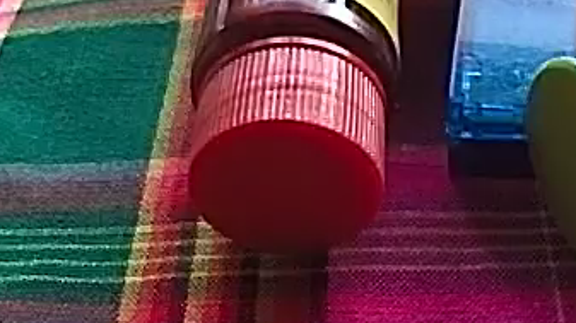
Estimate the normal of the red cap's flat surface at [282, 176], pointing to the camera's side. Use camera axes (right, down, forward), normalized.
(-0.07, 0.68, -0.73)

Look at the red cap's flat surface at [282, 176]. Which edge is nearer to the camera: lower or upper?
Upper

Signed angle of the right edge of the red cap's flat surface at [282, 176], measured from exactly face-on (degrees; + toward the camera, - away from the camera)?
6

